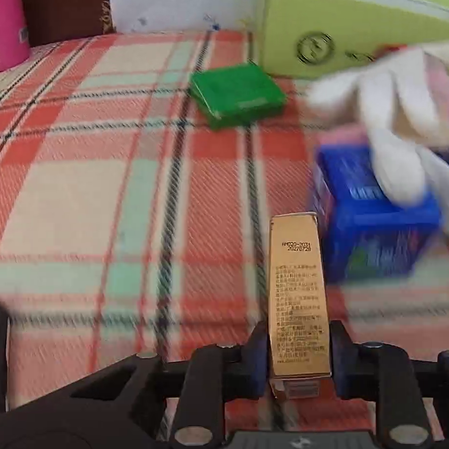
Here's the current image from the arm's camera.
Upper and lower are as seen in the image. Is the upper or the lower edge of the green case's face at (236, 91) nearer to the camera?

the lower edge

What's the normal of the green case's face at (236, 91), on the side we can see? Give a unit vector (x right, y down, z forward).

(-0.01, -0.57, -0.82)

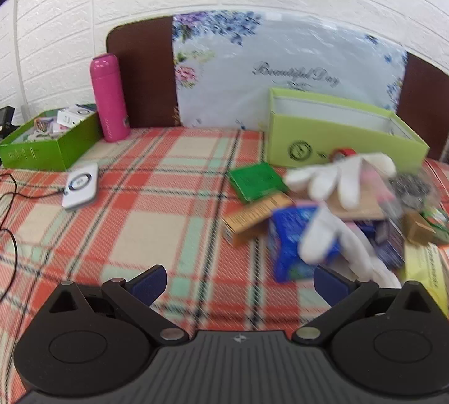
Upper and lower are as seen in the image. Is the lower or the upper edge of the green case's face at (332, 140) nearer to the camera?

the upper edge

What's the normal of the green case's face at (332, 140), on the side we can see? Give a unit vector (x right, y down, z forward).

(-0.15, 0.68, -0.71)

